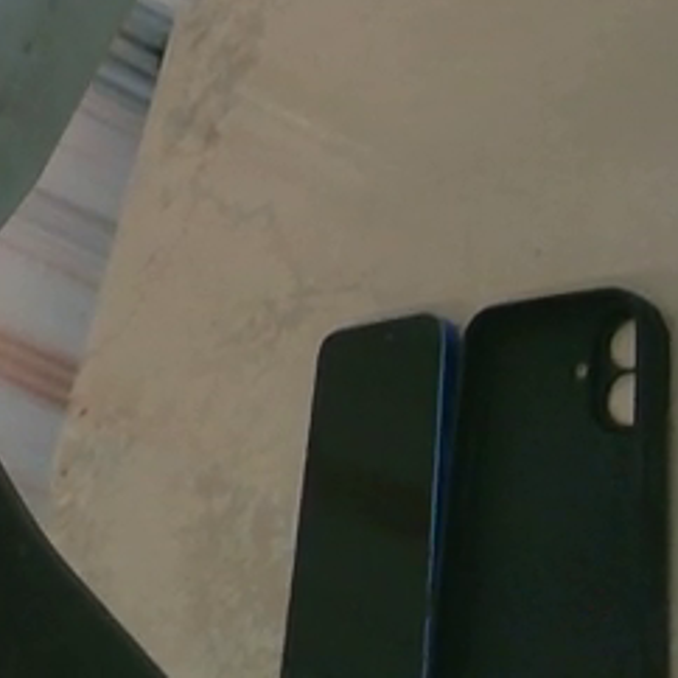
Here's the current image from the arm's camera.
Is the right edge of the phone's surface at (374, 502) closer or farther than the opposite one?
Closer.
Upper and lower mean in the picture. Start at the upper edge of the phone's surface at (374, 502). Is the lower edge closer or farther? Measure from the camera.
Closer.
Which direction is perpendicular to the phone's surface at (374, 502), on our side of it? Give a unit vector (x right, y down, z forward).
[-0.76, -0.32, -0.57]
